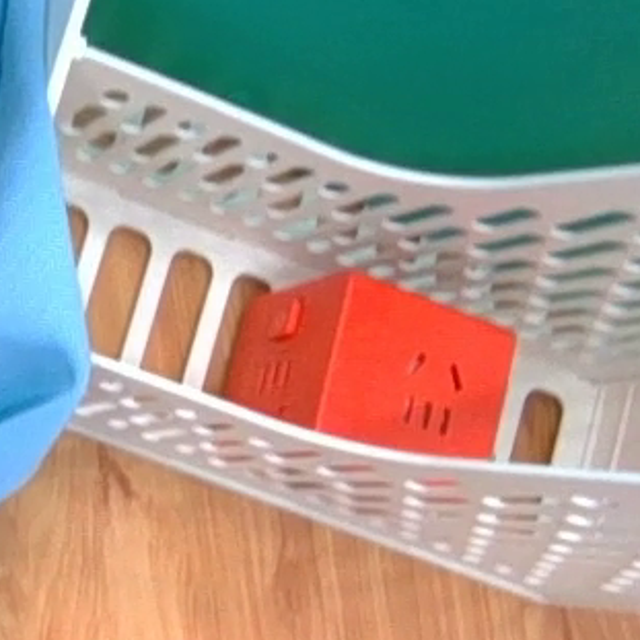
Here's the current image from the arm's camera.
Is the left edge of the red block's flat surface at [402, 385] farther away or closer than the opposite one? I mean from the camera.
Closer

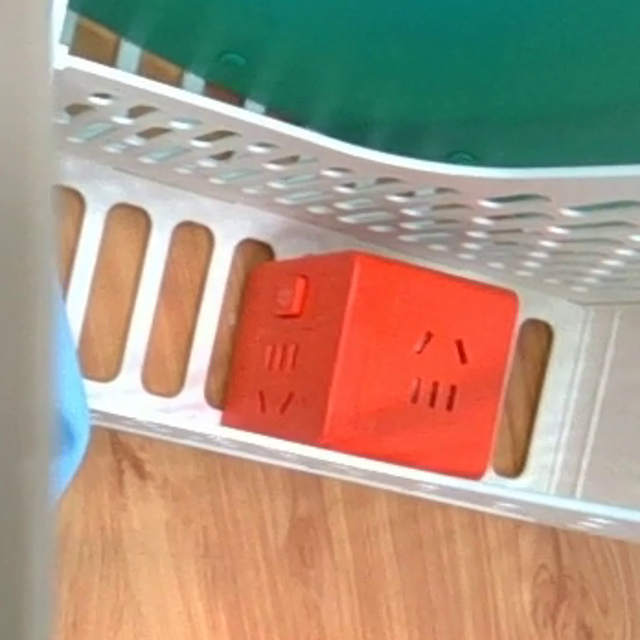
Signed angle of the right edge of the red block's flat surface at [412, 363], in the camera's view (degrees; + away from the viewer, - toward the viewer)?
38

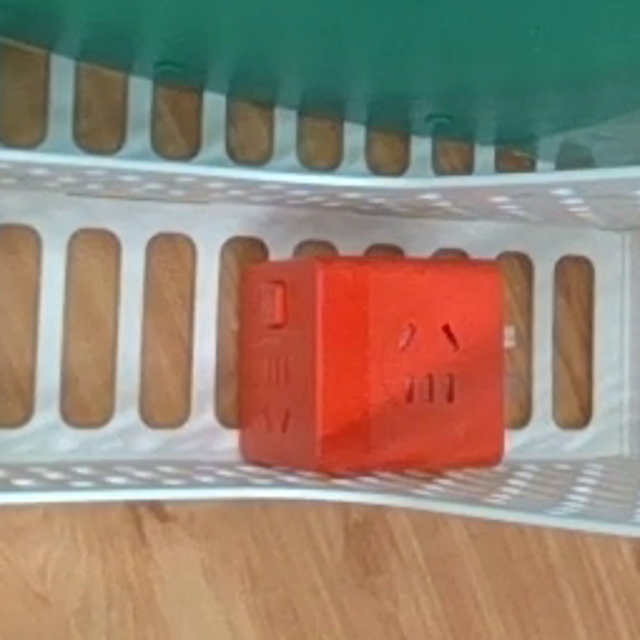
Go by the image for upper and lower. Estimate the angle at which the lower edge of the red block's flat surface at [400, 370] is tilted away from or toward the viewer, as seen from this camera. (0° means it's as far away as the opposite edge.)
Toward by 1°

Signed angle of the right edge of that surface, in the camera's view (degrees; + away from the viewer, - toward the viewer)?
26

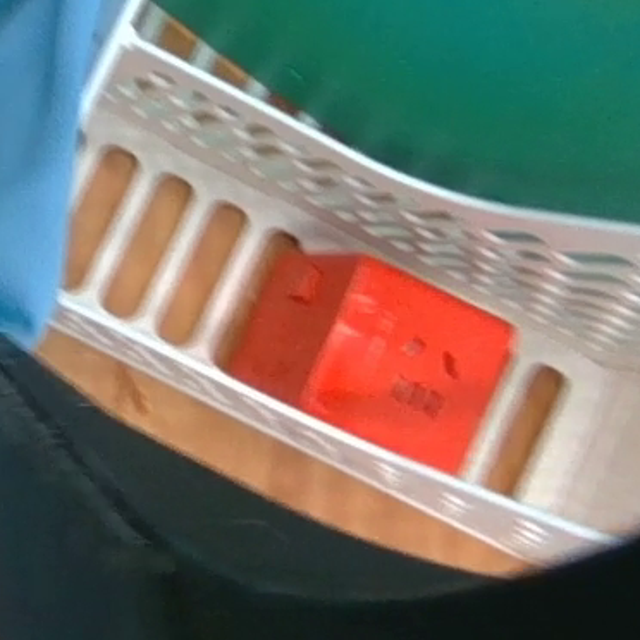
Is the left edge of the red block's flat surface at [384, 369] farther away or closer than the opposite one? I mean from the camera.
Closer

